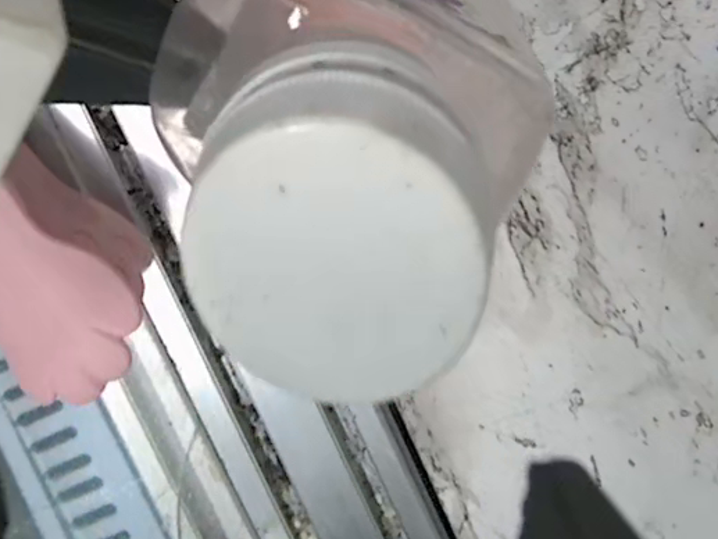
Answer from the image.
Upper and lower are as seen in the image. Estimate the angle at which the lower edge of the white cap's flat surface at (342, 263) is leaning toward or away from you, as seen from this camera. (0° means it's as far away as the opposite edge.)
32 degrees away
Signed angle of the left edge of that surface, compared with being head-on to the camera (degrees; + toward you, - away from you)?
0
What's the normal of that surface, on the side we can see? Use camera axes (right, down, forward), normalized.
(0.01, 0.54, -0.84)
